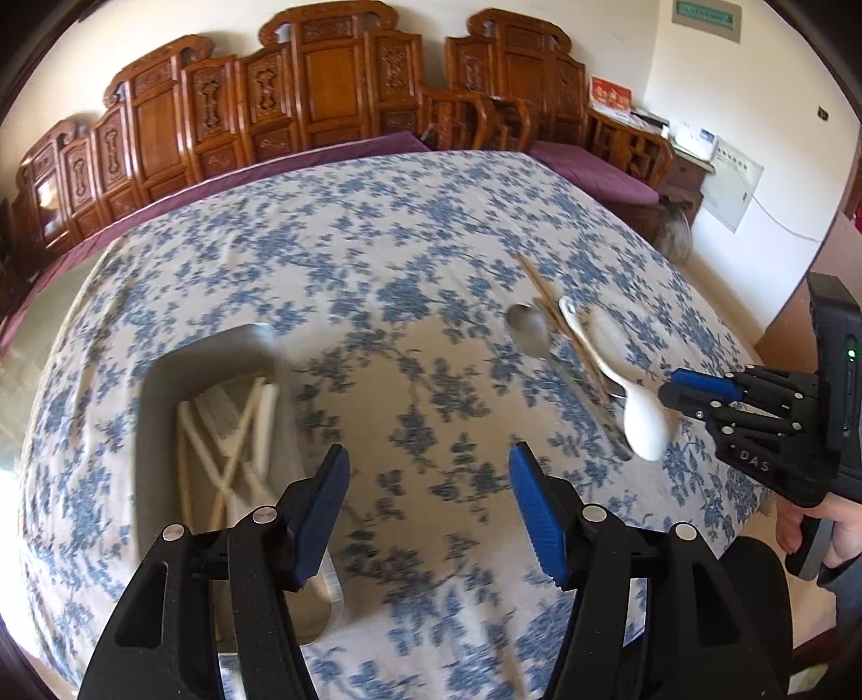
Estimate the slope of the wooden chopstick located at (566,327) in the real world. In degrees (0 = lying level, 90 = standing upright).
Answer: 0 degrees
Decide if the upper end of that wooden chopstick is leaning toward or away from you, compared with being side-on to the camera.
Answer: away
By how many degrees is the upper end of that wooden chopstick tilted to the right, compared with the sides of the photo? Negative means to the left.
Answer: -31
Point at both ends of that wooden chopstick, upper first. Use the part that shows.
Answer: (518,253) and (608,404)
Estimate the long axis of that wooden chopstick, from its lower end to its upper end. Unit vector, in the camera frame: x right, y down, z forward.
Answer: x=-0.21, y=-0.76, z=0.62
